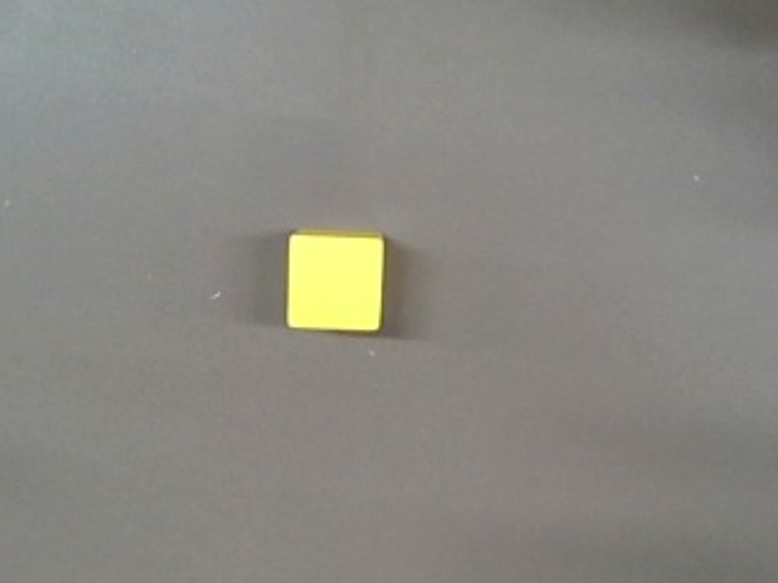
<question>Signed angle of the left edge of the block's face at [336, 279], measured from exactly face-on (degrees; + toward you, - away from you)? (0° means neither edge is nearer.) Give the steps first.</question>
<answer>Normal (right, down, forward): (-0.01, 0.11, -0.99)
Result: -3</answer>
